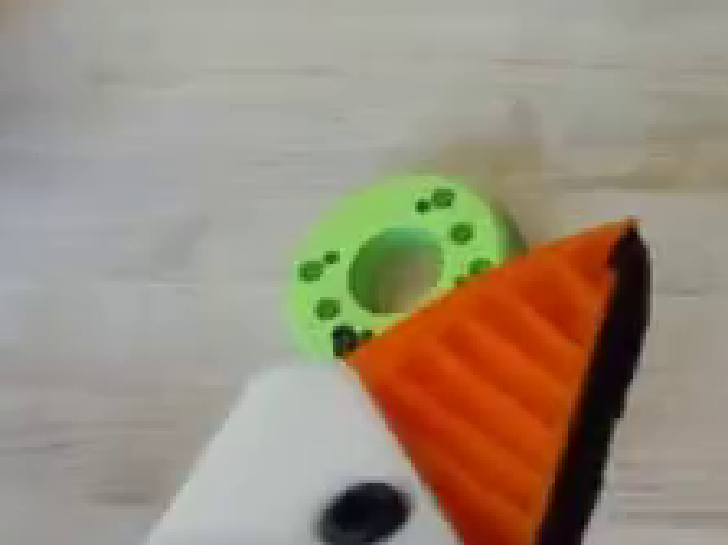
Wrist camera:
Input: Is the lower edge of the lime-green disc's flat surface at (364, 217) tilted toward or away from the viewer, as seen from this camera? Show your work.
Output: Normal (right, down, forward): x=-0.42, y=-0.40, z=-0.82
Result: toward
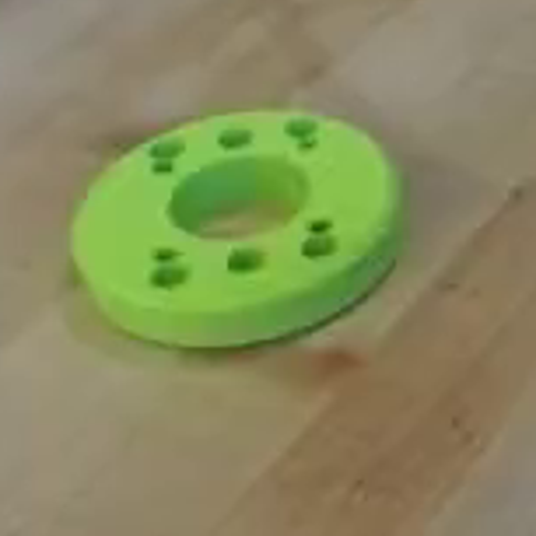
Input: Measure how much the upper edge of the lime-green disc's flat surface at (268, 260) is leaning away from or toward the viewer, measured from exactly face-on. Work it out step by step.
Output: Normal (right, down, forward): x=-0.19, y=-0.72, z=-0.67
Result: away by 47 degrees
